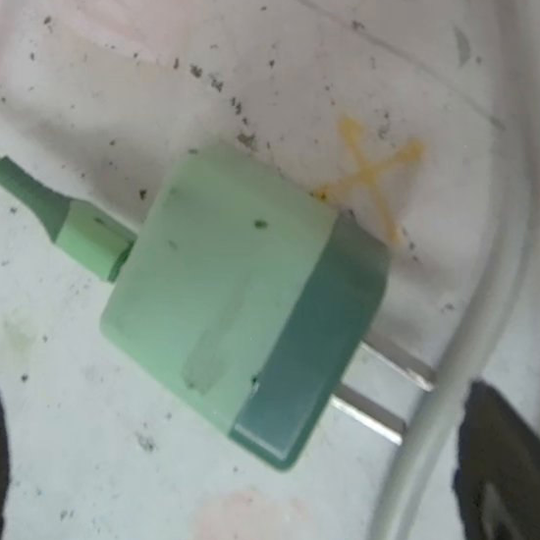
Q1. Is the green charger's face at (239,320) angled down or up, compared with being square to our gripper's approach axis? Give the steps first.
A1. Normal (right, down, forward): x=-0.21, y=0.33, z=-0.92
Fingers: x=-0.06, y=-0.70, z=0.71
Result: up

